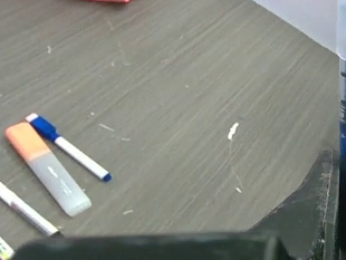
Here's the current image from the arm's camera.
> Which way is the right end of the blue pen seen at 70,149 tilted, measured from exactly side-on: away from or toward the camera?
Toward
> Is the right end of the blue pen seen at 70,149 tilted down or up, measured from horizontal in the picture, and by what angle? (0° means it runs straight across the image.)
38 degrees down
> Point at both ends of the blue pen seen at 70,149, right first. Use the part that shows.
110,180 and 28,116
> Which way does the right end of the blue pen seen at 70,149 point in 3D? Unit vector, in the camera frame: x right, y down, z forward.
[0.74, 0.62, -0.28]
